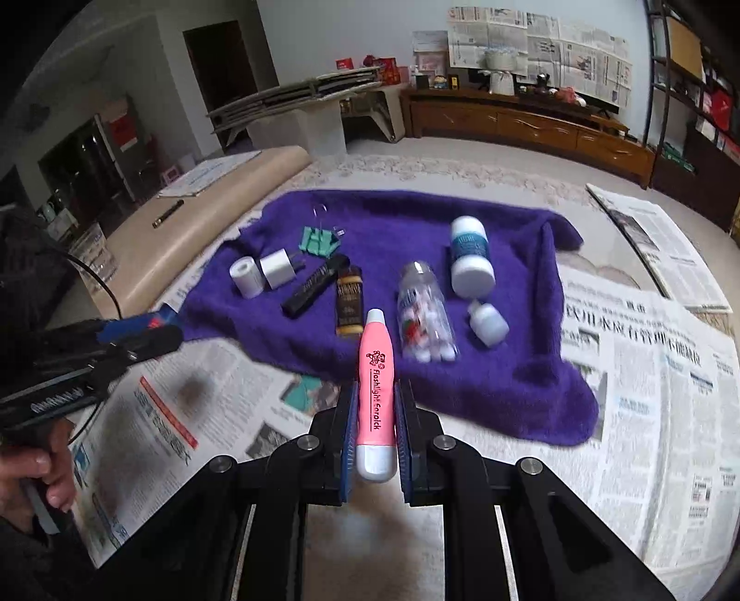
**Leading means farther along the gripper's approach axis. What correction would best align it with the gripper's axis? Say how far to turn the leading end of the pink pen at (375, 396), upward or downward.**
Turn it 42 degrees down.

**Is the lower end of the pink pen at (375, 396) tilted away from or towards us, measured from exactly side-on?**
Towards.

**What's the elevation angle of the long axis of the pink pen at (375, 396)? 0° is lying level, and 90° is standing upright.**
6 degrees.

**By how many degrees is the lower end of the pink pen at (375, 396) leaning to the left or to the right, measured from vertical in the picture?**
0 degrees.

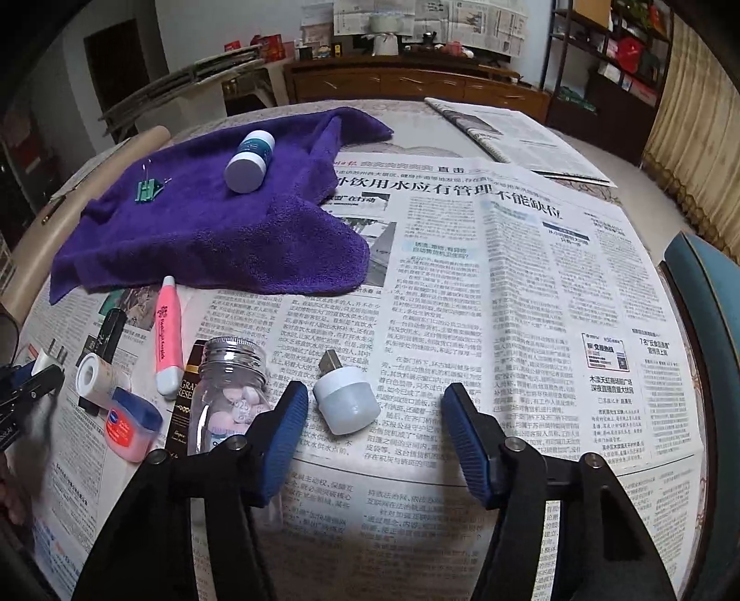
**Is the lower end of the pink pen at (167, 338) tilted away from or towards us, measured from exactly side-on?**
Towards.

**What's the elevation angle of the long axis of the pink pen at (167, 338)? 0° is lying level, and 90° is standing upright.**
1 degree.

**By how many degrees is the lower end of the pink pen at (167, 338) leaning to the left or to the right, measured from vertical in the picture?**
1 degree right.

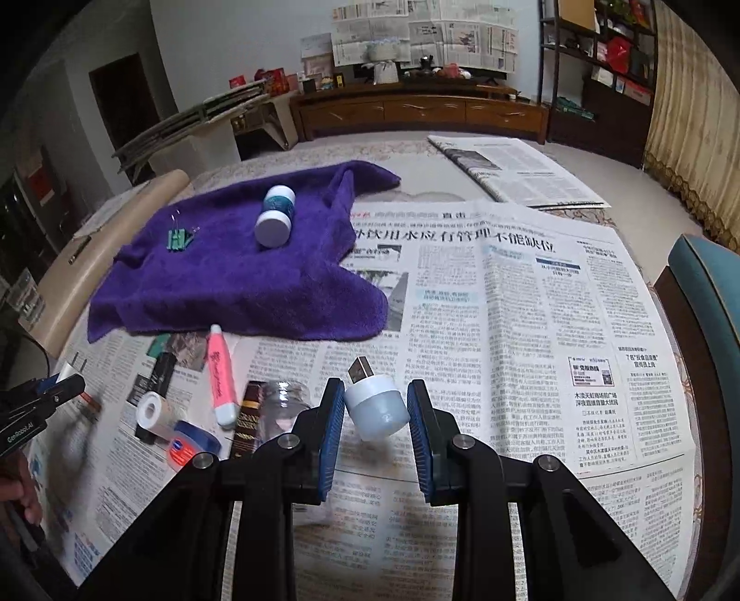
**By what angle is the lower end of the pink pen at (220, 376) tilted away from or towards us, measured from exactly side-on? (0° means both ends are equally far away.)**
35 degrees towards.

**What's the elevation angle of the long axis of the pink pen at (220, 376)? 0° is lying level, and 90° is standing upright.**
1 degree.

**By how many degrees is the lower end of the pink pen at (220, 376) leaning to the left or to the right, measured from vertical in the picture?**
7 degrees right.

